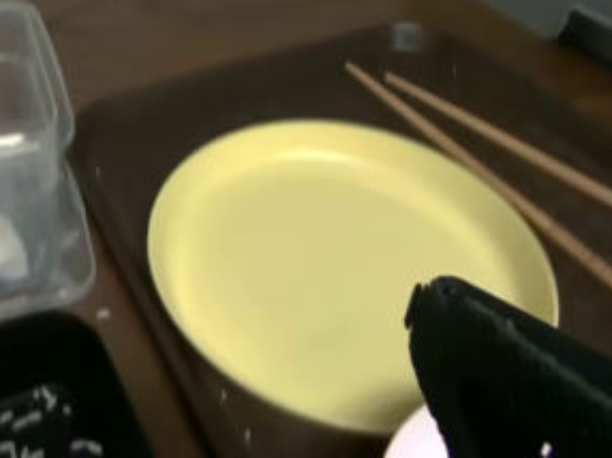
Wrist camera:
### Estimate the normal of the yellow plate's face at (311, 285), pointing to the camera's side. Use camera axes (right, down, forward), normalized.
(0.15, -0.67, -0.73)

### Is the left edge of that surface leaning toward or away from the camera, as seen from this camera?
toward

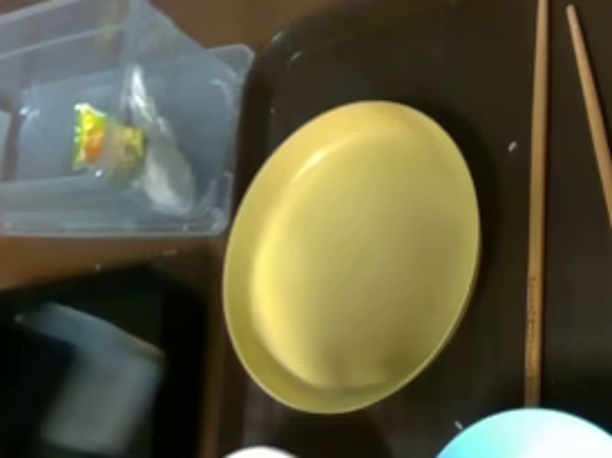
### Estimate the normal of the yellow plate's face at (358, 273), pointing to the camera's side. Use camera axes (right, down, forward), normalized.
(-0.64, -0.26, -0.72)

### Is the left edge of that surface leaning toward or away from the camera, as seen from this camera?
away

